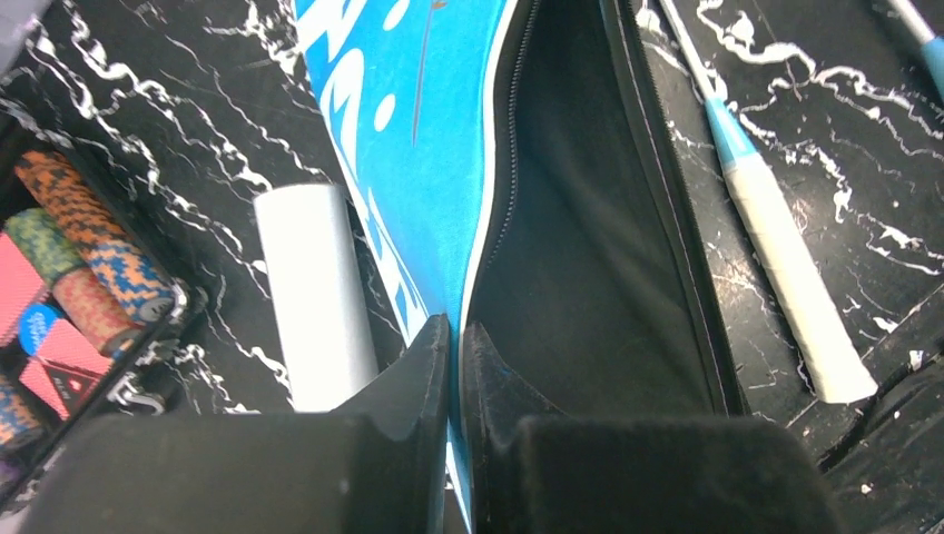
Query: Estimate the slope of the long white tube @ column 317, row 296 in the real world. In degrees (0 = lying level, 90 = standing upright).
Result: 3°
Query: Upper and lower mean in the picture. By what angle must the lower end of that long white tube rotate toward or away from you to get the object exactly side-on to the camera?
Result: turn it toward me by 1°
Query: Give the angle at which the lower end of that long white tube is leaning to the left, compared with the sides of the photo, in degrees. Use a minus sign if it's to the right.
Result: -12
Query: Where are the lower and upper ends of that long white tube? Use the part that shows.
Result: column 340, row 407 and column 294, row 185
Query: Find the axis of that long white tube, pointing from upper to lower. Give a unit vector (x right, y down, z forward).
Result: [0.19, 0.98, 0.02]
